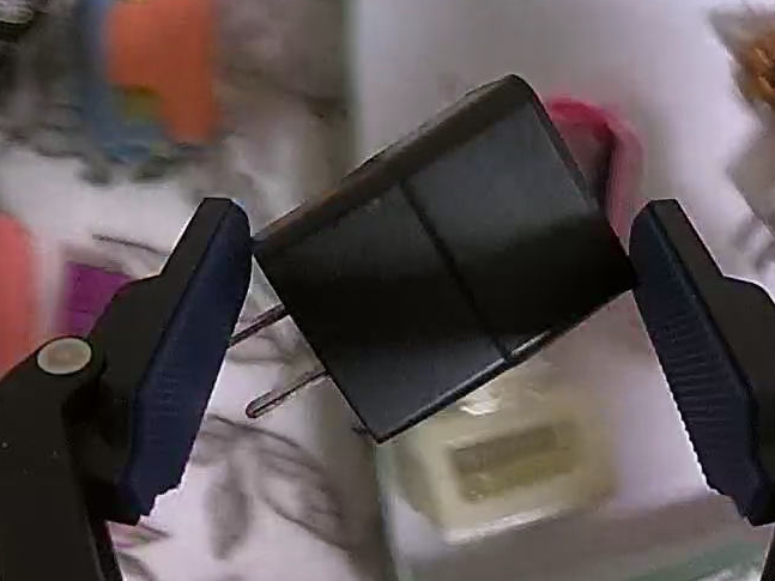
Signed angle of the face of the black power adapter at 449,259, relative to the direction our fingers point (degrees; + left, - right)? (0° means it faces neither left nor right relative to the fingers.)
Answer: -12
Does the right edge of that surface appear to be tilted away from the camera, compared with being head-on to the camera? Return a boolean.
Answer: True
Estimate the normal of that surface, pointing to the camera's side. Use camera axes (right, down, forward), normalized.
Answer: [0.15, 0.18, -0.97]
